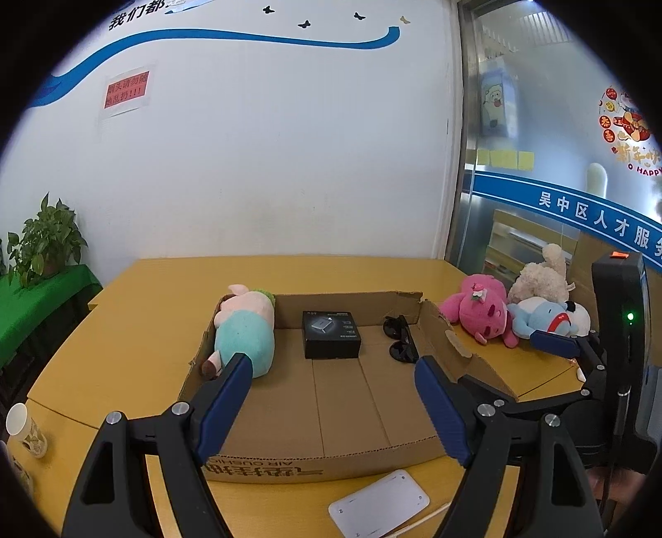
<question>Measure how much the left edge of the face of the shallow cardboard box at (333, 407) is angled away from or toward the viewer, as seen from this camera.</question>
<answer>6 degrees toward the viewer</answer>
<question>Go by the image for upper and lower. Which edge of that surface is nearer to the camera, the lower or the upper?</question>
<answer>the lower edge</answer>
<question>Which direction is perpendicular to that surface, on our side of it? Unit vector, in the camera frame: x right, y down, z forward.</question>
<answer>[0.08, -0.93, -0.36]</answer>
